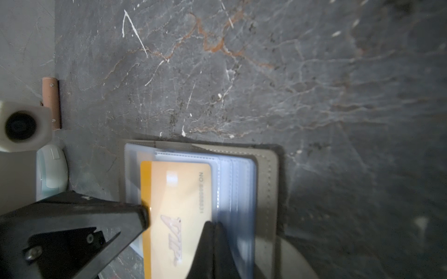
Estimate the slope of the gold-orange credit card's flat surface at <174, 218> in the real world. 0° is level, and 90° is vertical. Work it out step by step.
Normal (right, down, forward): x=-0.42, y=0.03, z=-0.91
Up: x=-0.54, y=0.04, z=-0.84
Result: 8 degrees
